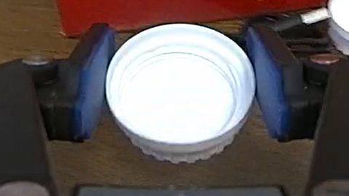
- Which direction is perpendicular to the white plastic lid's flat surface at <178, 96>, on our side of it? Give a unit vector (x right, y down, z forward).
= (-0.03, -0.47, -0.88)
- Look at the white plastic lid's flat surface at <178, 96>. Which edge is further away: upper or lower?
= Upper.
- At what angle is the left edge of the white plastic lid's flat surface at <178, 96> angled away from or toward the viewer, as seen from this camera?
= 2 degrees away.
